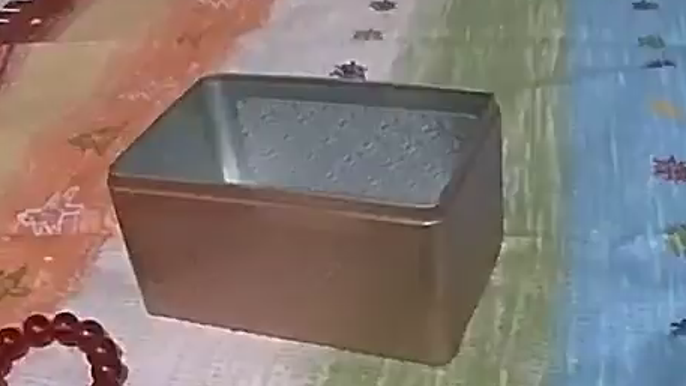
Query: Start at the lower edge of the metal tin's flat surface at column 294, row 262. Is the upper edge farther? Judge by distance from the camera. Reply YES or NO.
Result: NO
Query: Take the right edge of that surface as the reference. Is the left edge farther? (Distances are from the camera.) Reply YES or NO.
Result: YES
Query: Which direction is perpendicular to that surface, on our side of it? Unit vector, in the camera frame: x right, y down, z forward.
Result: x=-0.36, y=0.50, z=-0.78
